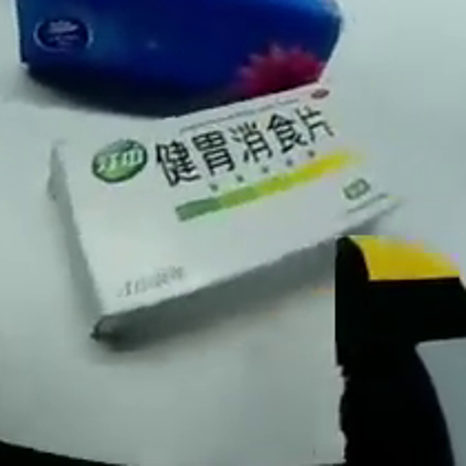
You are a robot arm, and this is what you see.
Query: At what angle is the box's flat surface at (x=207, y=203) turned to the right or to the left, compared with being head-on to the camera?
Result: 14° right
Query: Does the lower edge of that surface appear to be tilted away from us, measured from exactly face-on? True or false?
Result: false
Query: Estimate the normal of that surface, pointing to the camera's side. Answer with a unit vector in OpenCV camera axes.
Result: x=0.26, y=-0.39, z=-0.88
